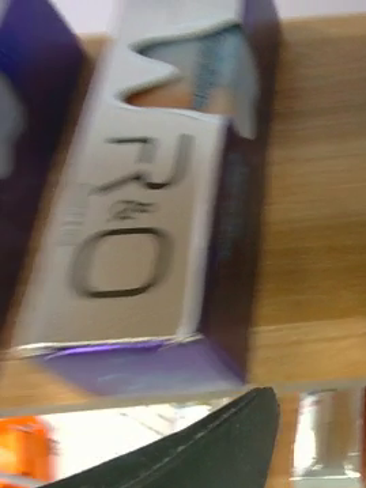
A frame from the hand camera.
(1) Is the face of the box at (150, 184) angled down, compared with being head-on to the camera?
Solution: No.
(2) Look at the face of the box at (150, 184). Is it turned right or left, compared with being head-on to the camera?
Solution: Left.
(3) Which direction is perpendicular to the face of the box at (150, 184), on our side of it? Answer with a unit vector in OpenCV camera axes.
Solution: (-0.36, -0.57, -0.74)
